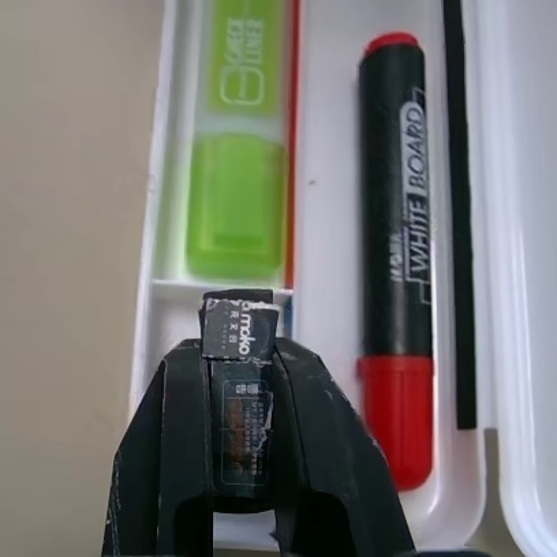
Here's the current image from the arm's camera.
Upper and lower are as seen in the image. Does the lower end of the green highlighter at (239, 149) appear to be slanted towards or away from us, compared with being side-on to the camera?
towards

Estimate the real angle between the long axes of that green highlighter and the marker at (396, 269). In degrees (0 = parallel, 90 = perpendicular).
1 degree

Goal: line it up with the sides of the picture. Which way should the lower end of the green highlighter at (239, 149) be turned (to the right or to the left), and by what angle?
turn it right by 3 degrees

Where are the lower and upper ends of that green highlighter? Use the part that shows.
(231, 279) and (248, 0)

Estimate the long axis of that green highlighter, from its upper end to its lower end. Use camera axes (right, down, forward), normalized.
[-0.04, 0.96, -0.28]

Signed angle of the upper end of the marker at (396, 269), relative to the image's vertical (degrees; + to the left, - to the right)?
0

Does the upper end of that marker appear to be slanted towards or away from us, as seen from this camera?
away

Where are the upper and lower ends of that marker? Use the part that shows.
(394, 32) and (396, 489)

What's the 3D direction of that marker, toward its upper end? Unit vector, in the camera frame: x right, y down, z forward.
[0.03, -0.96, 0.27]

